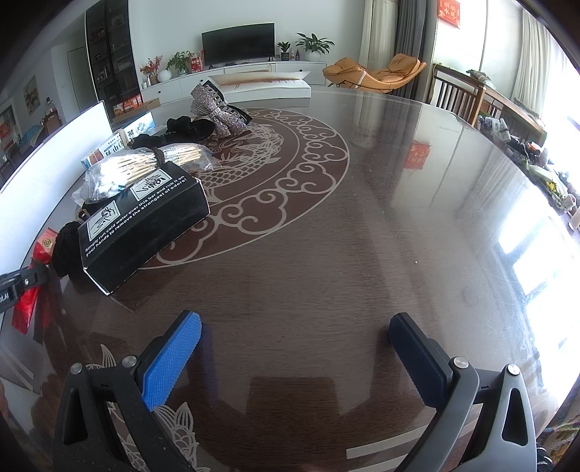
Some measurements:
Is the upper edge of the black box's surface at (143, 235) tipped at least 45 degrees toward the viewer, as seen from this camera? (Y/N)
N
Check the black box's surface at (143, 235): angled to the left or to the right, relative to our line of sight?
right
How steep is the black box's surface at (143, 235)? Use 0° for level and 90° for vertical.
84 degrees
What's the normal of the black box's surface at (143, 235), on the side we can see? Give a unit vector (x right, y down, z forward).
[0.70, 0.46, -0.54]
